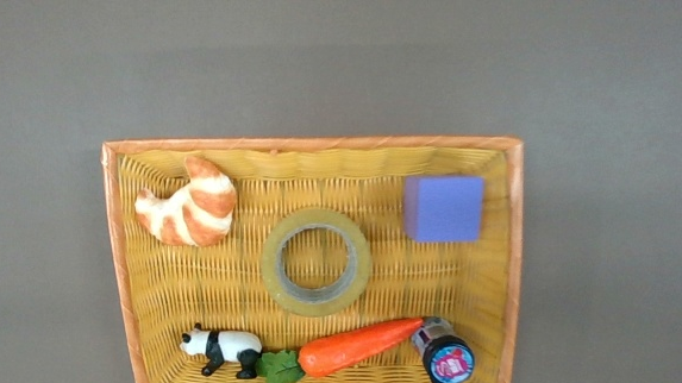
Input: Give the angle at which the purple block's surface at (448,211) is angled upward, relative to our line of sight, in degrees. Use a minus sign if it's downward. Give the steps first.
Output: Normal (right, down, forward): (0.11, 0.06, -0.99)
Result: -6
